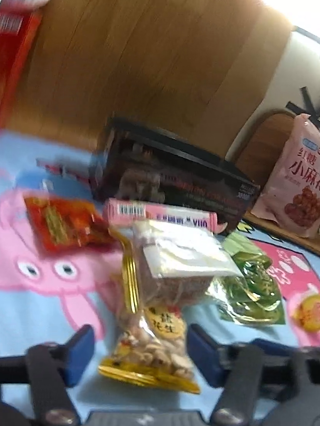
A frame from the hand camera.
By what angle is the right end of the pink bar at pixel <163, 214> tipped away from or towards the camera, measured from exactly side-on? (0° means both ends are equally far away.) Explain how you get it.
Ends: right <223, 221>; left <103, 209>
Axis, left to right (right, down, forward): [0.88, 0.09, 0.46]
Result: 30° away from the camera
